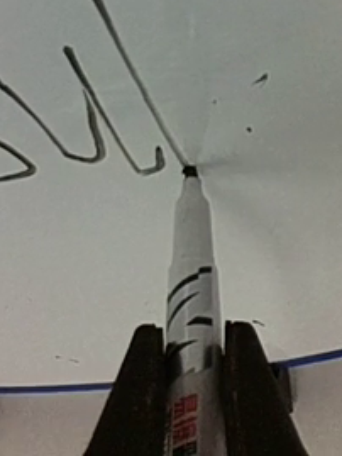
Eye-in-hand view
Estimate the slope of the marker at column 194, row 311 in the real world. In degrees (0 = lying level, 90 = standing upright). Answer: 33 deg
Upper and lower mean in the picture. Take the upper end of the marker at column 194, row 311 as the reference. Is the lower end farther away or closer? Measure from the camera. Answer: Closer
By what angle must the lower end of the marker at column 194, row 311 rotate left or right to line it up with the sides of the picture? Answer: 0 deg
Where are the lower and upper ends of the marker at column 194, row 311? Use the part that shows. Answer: column 195, row 455 and column 193, row 166
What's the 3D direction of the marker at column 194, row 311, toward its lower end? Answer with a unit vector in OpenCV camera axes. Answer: [-0.03, 0.54, -0.84]
